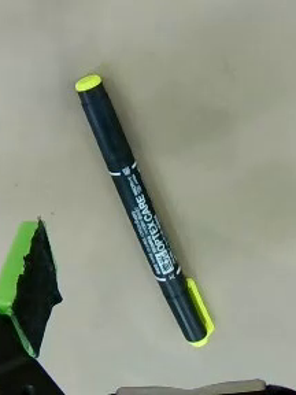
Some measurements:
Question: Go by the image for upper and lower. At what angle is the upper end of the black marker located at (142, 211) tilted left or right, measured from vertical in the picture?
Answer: 24° left

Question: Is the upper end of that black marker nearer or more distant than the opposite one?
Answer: nearer

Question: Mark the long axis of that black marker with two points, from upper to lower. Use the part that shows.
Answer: (84, 77) and (203, 344)

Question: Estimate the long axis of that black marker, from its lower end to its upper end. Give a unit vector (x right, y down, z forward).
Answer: [-0.34, -0.80, -0.50]

